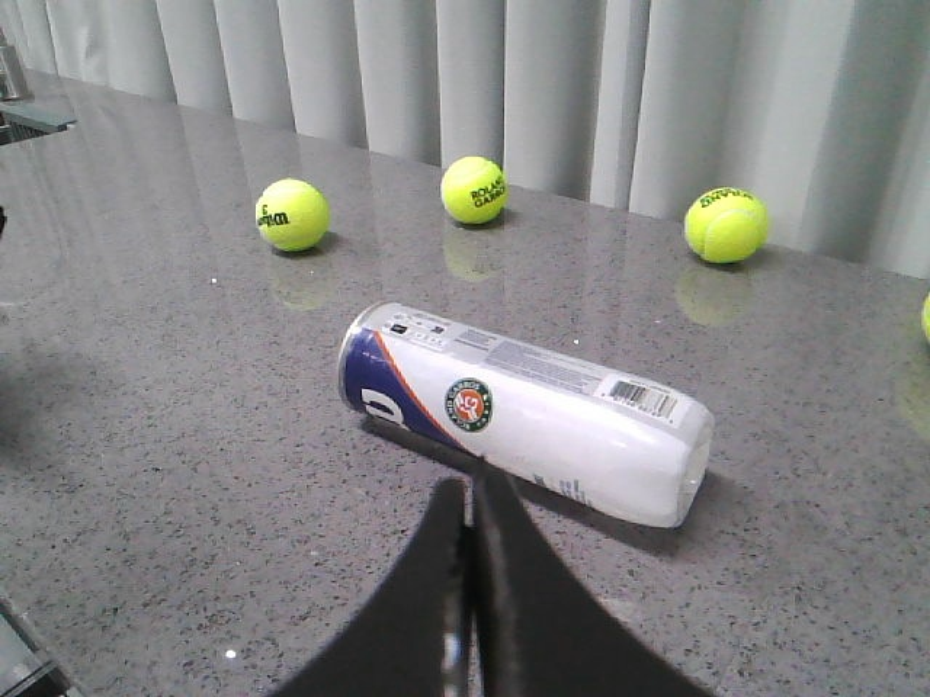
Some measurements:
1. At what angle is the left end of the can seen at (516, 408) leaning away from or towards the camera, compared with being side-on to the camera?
away from the camera by 23 deg
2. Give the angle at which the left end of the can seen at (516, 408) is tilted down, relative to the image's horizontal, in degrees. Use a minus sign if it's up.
-20
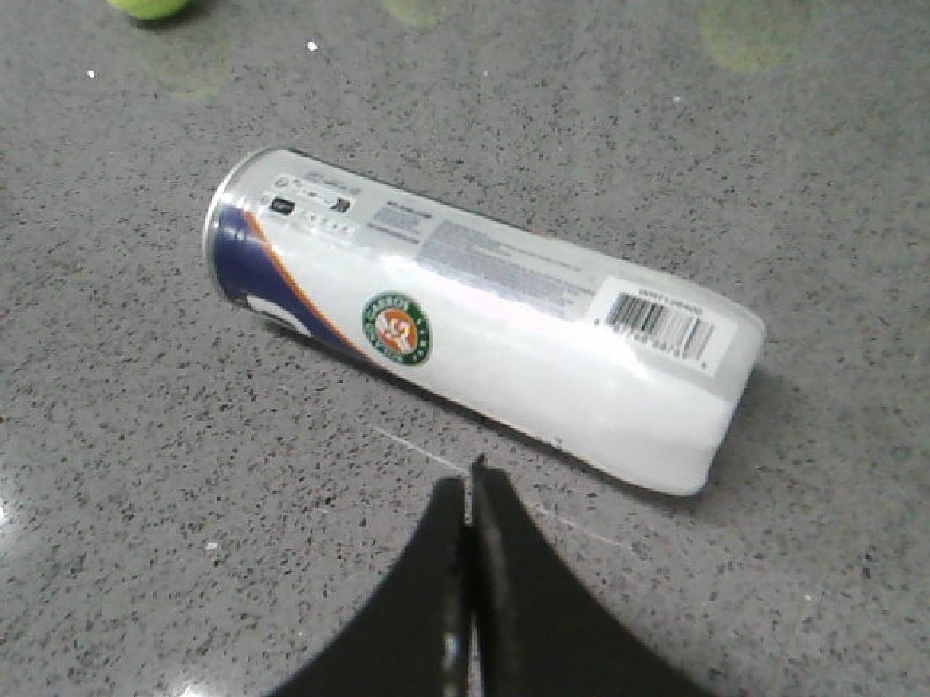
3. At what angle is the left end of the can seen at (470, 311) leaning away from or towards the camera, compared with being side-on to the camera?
away from the camera by 22 deg
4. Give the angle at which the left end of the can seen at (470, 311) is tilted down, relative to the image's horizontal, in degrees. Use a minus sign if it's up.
-23
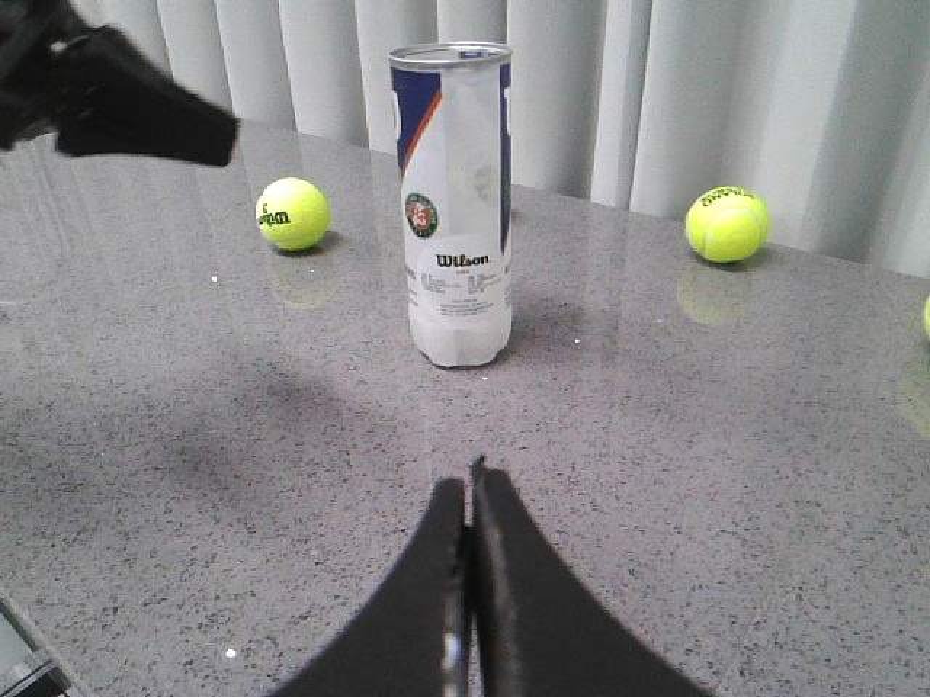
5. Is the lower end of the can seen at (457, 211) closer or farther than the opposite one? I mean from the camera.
farther
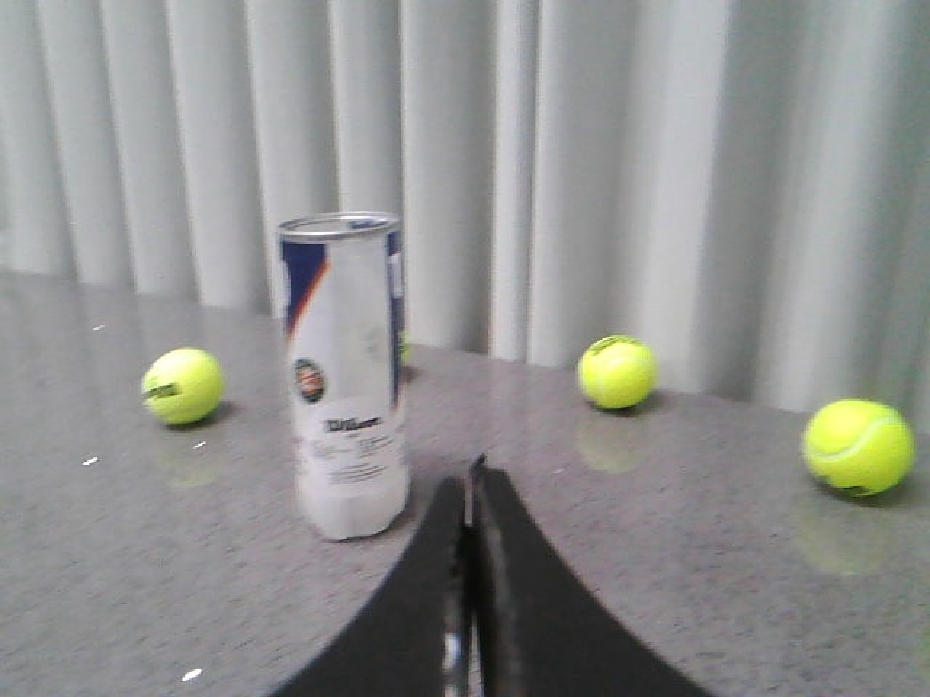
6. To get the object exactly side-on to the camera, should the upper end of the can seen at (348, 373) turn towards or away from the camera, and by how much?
turn it away from the camera by 23 deg
